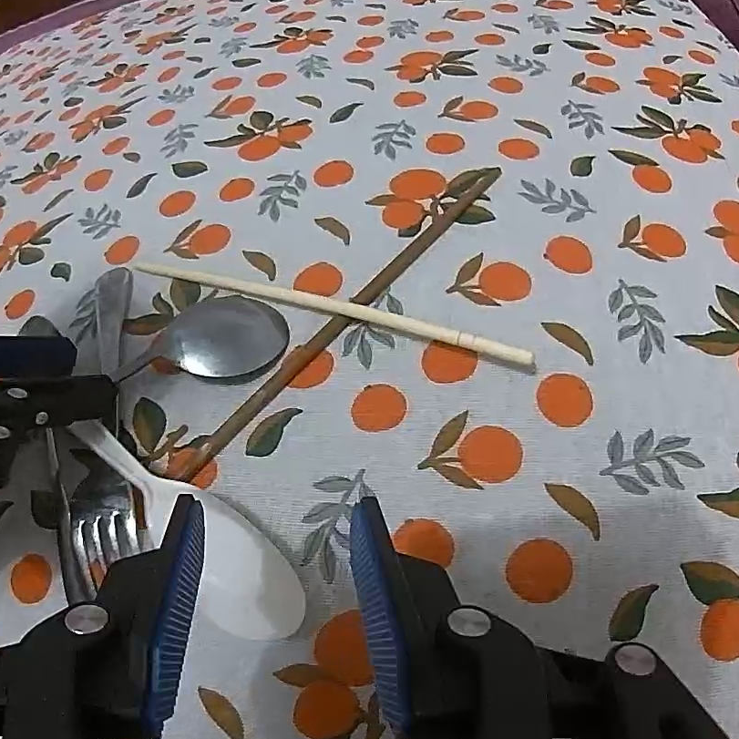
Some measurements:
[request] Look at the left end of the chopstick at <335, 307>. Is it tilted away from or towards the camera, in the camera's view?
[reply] away
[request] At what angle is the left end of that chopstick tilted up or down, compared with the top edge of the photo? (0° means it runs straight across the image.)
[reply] 13° up
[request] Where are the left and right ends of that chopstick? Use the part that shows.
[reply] <131, 263> and <536, 359>
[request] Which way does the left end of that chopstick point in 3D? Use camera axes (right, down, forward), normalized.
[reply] x=-0.92, y=-0.26, z=0.31
